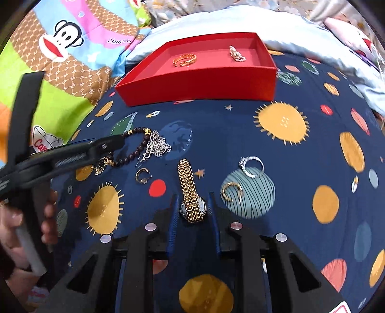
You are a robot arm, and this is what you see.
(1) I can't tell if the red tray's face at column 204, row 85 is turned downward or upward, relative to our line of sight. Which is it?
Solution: Down.
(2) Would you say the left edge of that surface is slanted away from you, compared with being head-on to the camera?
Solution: Yes.
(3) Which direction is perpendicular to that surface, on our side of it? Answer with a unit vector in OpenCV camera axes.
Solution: (-0.23, 0.85, -0.46)
